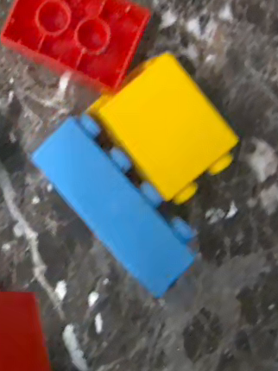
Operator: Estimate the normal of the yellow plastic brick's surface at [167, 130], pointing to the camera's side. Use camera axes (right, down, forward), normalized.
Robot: [0.26, 0.10, -0.96]
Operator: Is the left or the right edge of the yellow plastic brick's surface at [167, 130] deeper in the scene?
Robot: The right edge.
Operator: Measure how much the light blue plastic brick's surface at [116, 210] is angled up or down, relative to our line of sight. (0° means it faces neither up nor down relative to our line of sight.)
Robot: Down by 8 deg.
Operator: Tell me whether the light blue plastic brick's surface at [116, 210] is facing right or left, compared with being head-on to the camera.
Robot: Right.
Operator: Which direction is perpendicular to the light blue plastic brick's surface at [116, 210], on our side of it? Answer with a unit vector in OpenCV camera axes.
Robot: [0.26, 0.10, -0.96]
